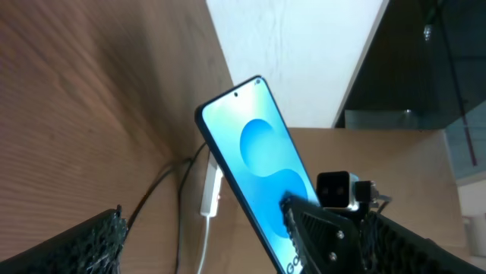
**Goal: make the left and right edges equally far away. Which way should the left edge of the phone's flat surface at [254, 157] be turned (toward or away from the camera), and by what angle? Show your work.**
Normal (right, down, forward): x=0.62, y=-0.13, z=-0.77
Result: Turn it away from the camera by 41°

